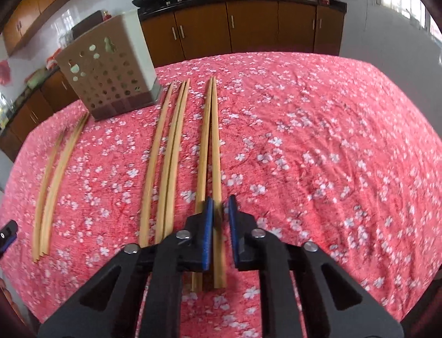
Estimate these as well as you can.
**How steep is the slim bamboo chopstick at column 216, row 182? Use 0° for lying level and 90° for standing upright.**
1°

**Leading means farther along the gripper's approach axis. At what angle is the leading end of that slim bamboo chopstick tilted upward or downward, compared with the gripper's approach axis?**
40° up

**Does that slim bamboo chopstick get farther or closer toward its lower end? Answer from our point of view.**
Closer

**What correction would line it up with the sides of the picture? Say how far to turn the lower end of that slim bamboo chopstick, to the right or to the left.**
Turn it 2° left

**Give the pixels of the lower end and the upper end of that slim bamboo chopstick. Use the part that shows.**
column 220, row 288 and column 214, row 76

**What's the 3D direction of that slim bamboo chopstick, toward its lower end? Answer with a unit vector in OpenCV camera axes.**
[0.04, 0.85, -0.53]

